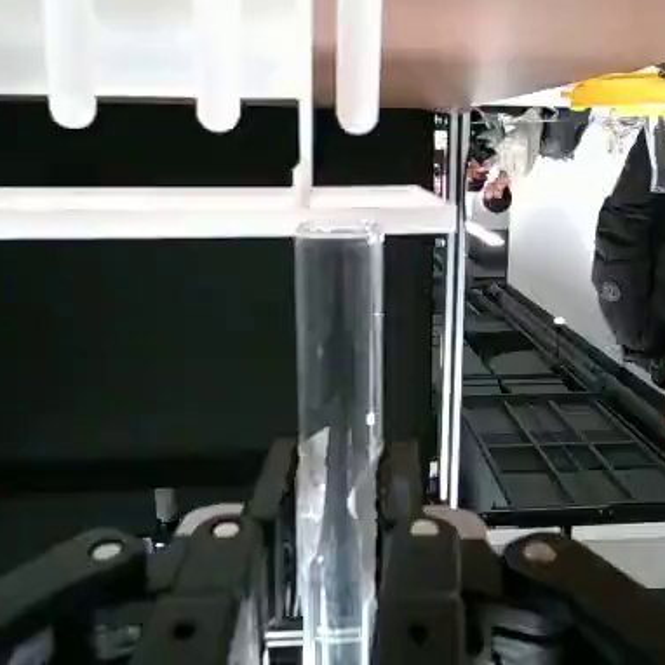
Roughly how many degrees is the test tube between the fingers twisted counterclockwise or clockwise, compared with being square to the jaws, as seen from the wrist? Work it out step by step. Ends: lower (333,664); upper (341,223)
Axis, upper to lower (right, down, forward): (-0.01, 0.97, 0.24)
Fingers: (0.09, -0.24, 0.97)
Result: clockwise by 2°
